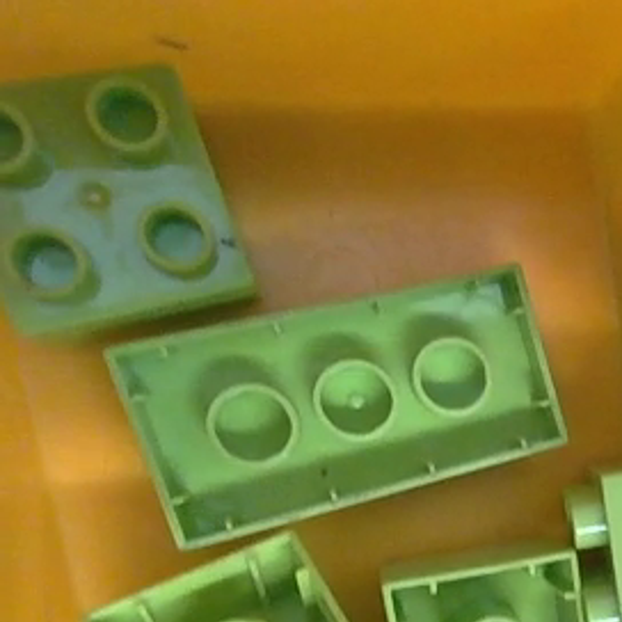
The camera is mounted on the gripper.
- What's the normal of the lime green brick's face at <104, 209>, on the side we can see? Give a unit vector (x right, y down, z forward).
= [-0.05, -0.10, -0.99]
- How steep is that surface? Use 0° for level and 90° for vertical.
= 2°
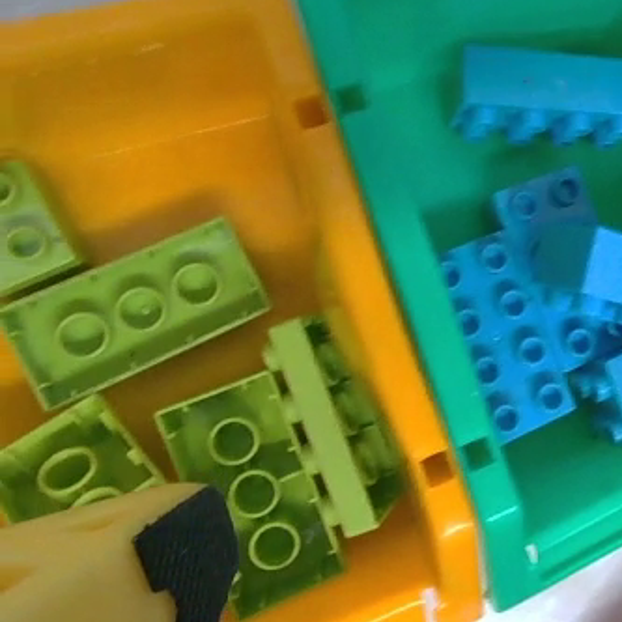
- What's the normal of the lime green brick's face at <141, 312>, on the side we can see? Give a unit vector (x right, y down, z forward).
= [-0.03, -0.08, -1.00]
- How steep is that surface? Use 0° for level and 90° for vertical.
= 3°
